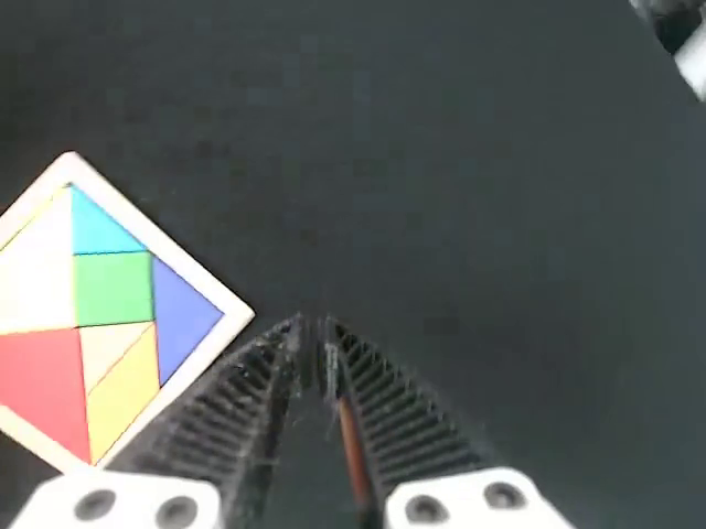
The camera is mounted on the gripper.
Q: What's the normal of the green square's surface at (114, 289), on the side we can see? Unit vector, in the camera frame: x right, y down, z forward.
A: [0.25, 0.03, -0.97]
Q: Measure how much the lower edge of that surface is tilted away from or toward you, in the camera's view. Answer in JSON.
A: {"direction": "away", "degrees": 4}
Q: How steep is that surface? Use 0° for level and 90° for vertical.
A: 1°.
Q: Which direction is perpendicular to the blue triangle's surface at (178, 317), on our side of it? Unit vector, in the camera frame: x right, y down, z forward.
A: [0.25, 0.03, -0.97]
